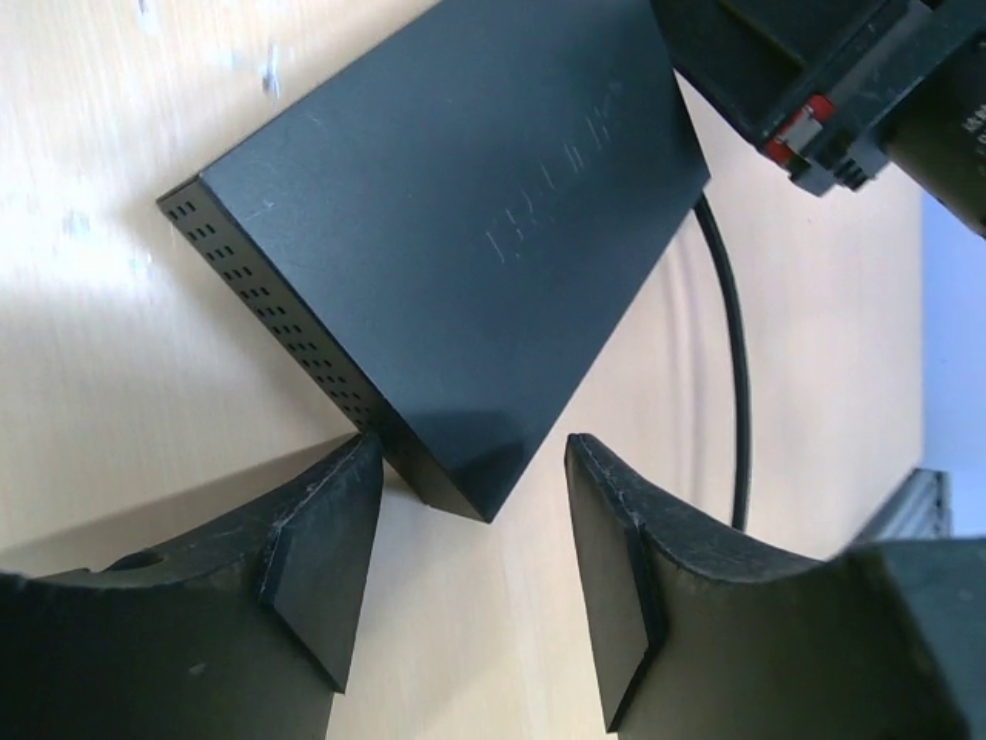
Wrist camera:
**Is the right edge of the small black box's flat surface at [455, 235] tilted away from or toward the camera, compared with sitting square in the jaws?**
Away

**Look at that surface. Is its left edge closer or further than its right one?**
Closer

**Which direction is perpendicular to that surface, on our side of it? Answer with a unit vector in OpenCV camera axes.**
(0.69, 0.01, -0.72)

